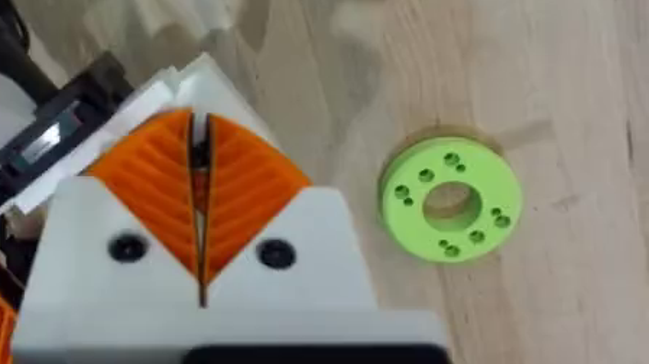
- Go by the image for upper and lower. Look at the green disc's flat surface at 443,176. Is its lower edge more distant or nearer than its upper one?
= More distant.
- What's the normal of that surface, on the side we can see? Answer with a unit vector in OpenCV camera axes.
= (0.05, 0.41, -0.91)
